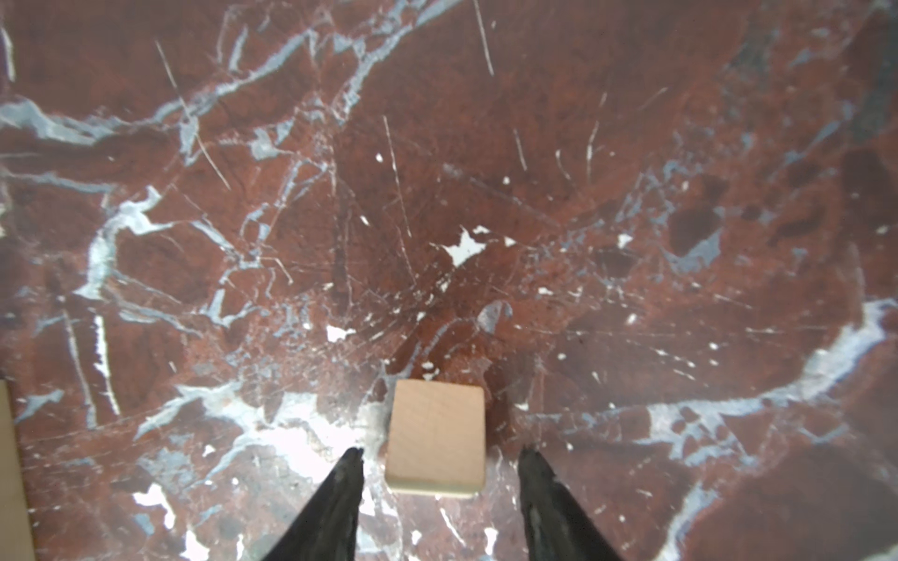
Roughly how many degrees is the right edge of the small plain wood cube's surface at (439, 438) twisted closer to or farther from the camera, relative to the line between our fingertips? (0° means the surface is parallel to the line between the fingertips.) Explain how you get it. Normal (right, down, forward): [0.09, -0.50, -0.86]
Line between the fingertips: [1.00, 0.00, 0.05]
Result: farther by 3°
